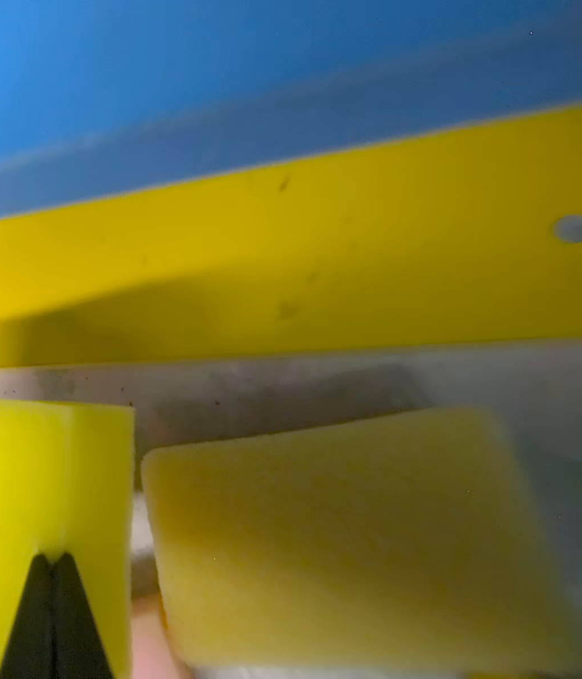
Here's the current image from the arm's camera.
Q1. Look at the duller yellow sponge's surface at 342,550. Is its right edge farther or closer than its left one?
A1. farther

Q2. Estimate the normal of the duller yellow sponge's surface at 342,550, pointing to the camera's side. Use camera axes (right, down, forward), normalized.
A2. x=0.20, y=-0.25, z=-0.95

